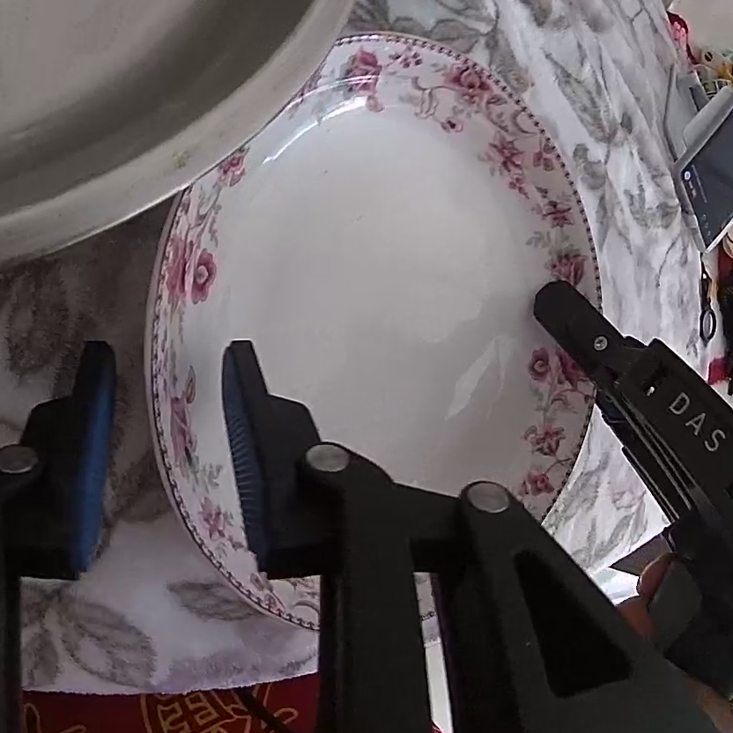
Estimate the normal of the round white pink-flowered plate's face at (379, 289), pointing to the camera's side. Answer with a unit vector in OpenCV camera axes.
x=0.60, y=0.10, z=-0.80
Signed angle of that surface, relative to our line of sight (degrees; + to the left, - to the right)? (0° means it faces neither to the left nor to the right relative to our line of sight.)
-38
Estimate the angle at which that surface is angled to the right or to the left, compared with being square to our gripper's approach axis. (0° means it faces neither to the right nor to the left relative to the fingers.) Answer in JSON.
{"direction": "right", "degrees": 16}
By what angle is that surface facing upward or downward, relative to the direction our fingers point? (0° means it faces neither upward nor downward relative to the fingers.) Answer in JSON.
{"direction": "up", "degrees": 24}
